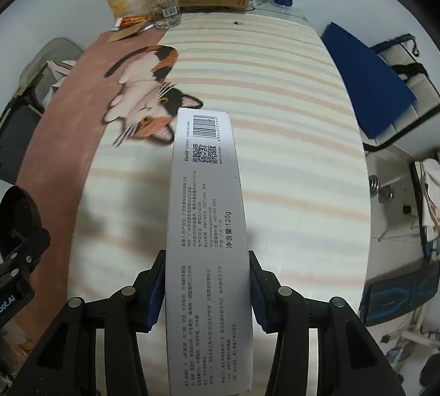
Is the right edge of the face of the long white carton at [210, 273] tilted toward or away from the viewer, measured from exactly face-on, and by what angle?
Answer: 10° away
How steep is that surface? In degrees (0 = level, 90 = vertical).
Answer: 20°
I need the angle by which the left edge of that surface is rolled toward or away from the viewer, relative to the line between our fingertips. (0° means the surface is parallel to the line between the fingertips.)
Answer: 8° toward
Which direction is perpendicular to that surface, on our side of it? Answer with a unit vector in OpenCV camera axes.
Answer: x=0.21, y=-0.46, z=-0.86
